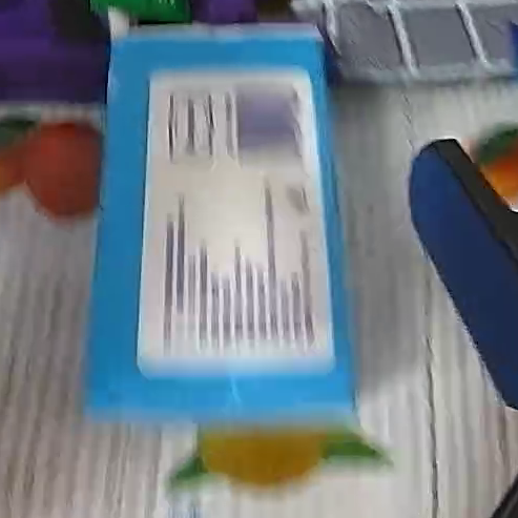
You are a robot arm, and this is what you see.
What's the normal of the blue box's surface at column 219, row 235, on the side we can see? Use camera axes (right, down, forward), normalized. [0.07, -0.27, -0.96]
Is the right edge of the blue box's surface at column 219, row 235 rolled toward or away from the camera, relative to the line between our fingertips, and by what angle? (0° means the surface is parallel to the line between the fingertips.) 4° toward the camera
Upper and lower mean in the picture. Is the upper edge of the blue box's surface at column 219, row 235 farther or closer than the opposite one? Farther
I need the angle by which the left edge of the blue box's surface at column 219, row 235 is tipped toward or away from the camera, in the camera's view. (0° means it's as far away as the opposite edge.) 1° toward the camera
